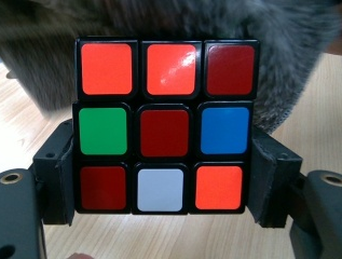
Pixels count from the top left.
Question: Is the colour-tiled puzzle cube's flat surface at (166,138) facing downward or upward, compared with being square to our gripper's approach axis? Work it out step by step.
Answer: Normal (right, down, forward): (0.14, 0.15, -0.98)
Fingers: (-0.16, -0.30, 0.94)
Result: Up.

